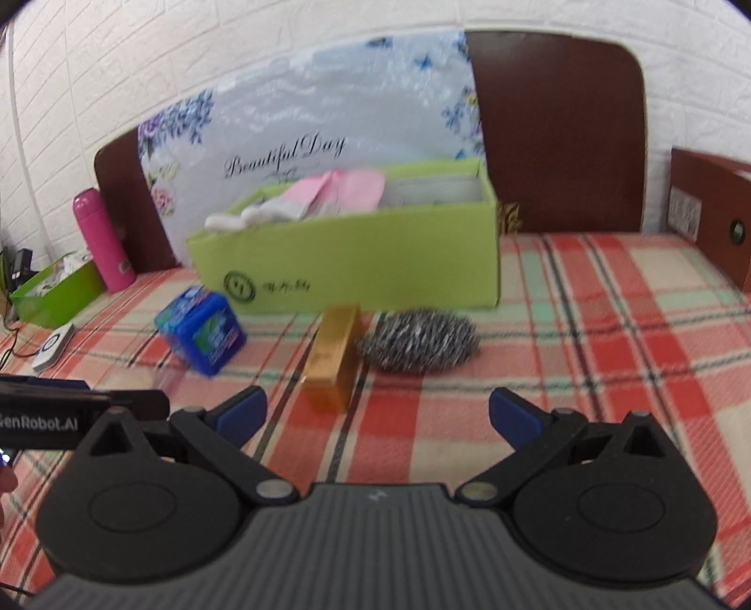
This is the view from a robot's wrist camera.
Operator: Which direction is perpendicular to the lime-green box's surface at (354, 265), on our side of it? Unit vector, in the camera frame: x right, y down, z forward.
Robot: (-0.20, 0.60, -0.77)
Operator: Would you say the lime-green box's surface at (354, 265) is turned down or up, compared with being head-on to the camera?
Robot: down
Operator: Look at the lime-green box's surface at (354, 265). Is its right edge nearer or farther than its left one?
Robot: nearer
